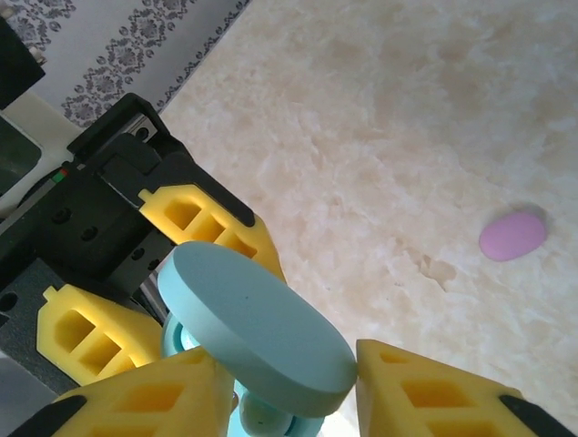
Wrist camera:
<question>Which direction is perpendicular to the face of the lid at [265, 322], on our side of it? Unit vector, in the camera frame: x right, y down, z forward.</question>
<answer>(0.52, -0.80, -0.31)</answer>
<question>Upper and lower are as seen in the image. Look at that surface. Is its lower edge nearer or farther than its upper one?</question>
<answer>nearer</answer>
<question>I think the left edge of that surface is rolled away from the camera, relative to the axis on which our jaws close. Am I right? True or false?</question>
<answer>false</answer>
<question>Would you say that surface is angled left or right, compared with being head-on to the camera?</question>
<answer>right</answer>
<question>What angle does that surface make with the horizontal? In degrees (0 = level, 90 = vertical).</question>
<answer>75 deg</answer>
